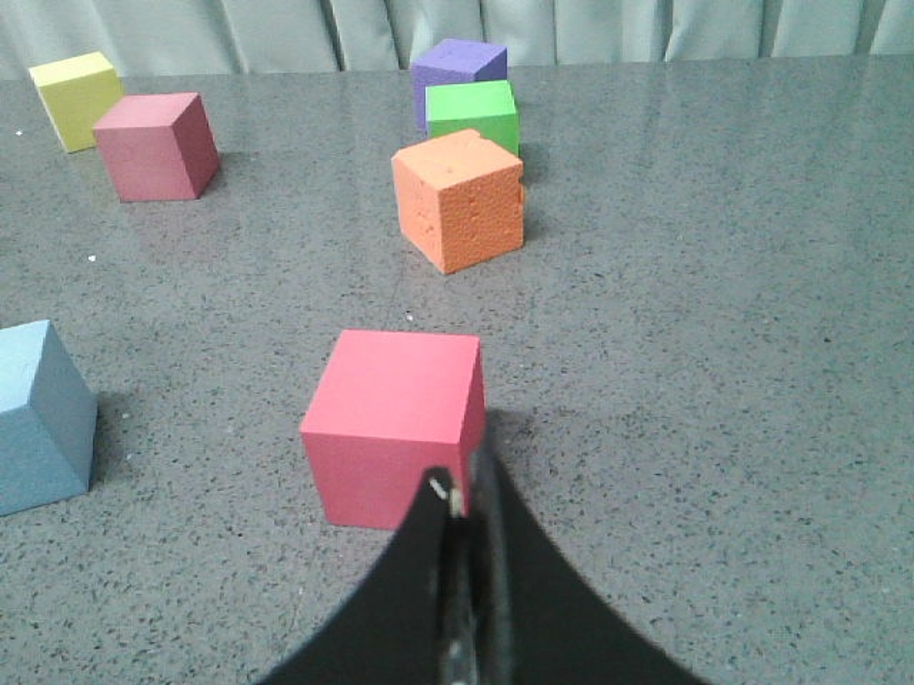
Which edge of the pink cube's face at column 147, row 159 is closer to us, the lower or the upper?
The upper edge.
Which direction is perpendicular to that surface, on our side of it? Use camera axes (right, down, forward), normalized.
(-0.04, 0.66, -0.75)
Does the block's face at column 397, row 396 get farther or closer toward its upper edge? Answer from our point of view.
Farther.
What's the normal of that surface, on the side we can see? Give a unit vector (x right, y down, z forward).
(-0.06, -0.75, -0.66)
